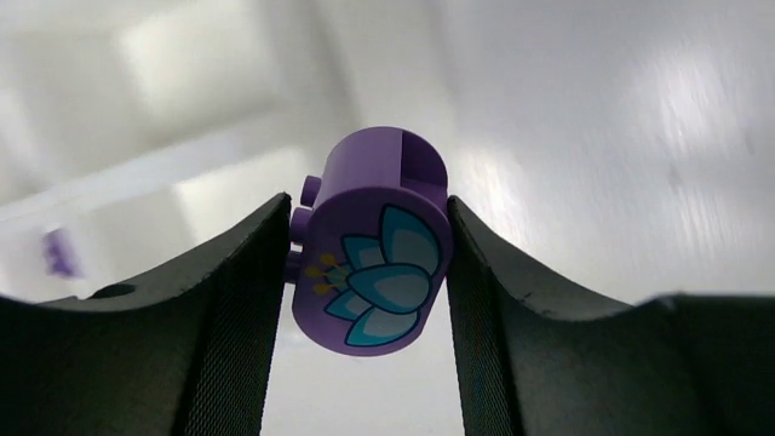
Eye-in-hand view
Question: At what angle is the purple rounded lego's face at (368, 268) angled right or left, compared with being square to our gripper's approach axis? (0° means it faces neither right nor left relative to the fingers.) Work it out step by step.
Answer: Normal (right, down, forward): x=-0.07, y=0.59, z=-0.80
Fingers: x=0.01, y=-0.86, z=0.52
Result: left by 4 degrees

